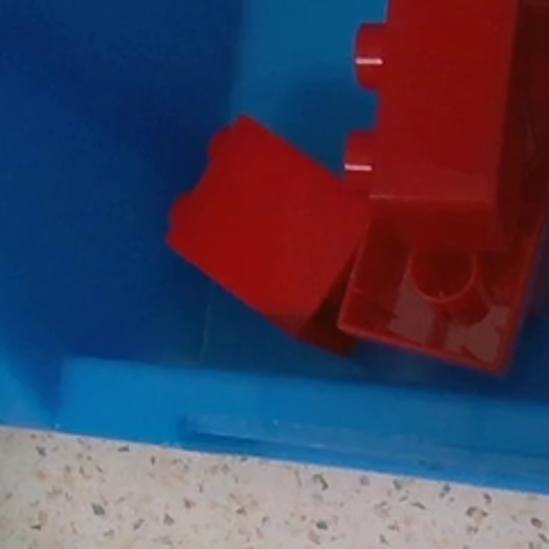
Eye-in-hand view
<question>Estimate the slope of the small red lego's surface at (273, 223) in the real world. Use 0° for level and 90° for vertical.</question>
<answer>5°</answer>
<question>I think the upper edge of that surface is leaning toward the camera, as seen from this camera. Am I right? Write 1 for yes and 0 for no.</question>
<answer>0</answer>
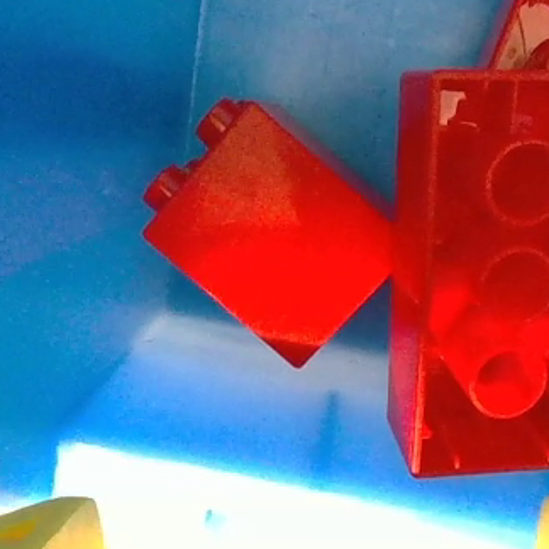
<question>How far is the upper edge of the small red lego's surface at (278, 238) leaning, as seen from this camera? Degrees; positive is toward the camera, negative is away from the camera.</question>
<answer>9</answer>
